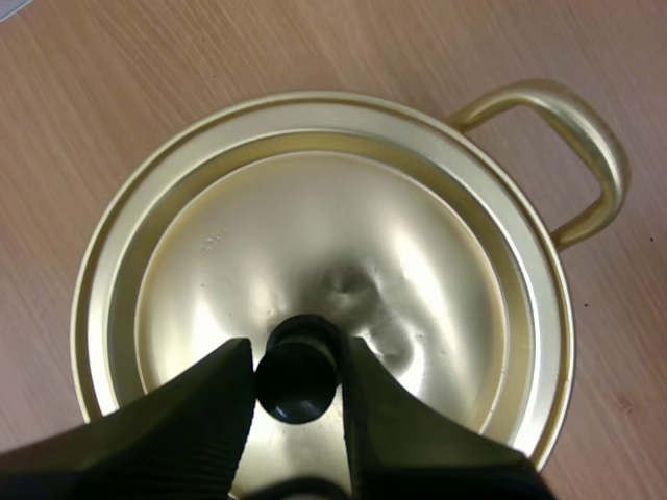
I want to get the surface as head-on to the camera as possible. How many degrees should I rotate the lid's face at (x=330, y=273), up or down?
turn it 8° up
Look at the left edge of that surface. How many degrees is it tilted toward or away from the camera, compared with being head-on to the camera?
6° away from the camera
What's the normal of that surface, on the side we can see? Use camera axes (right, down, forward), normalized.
(-0.10, 0.08, -0.99)
